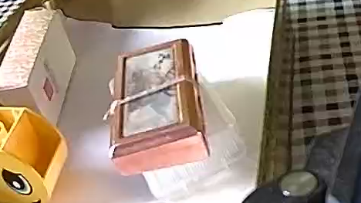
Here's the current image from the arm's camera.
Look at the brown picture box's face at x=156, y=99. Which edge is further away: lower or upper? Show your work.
Normal (right, down, forward): (-0.31, -0.74, -0.60)
Result: the upper edge
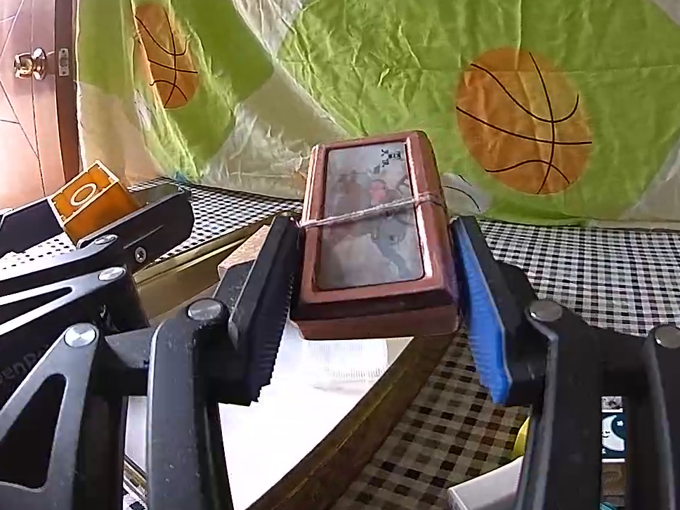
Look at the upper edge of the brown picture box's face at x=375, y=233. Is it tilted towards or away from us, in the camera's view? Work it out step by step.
Normal (right, down, forward): (-0.23, -0.63, -0.74)
Result: away from us
